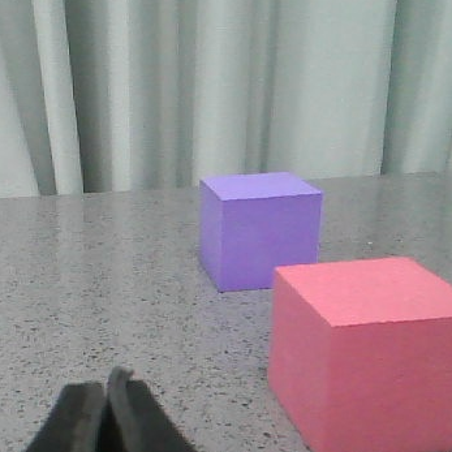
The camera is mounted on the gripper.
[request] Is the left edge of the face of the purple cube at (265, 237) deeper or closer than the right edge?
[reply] closer
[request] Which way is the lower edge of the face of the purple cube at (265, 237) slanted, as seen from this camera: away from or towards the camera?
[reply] away from the camera
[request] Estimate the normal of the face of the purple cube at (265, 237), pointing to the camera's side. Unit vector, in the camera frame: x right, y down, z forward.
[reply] (0.24, 0.30, -0.92)
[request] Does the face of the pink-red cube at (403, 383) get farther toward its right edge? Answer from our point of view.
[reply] yep
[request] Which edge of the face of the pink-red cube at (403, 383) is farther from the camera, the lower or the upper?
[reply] the lower edge
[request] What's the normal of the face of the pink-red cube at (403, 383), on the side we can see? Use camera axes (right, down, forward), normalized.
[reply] (0.24, 0.29, -0.93)
